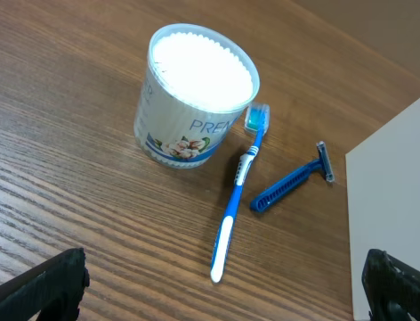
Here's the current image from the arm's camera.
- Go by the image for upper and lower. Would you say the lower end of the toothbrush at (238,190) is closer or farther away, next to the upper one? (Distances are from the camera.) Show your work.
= Ends: lower (210,281); upper (264,104)
Axis, upper to lower (right, down, forward): (-0.31, 0.73, -0.61)
Result: closer
